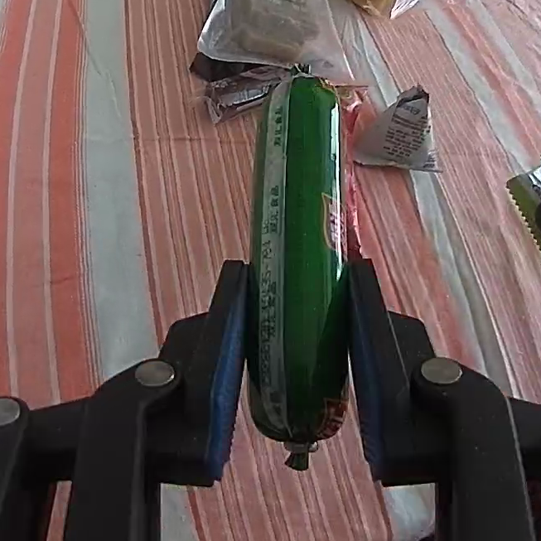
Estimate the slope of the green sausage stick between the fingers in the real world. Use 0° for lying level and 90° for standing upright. 1 degree
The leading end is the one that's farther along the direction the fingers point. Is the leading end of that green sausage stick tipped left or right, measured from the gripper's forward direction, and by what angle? 2 degrees right
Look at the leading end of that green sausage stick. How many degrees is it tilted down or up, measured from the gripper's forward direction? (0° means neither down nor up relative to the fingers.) 36 degrees up
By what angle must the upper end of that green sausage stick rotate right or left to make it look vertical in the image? turn it 1 degree left
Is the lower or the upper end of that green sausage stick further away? upper
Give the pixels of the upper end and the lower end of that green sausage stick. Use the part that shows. [300, 74] and [292, 469]
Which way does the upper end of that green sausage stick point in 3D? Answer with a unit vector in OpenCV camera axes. x=0.05, y=-0.91, z=0.41
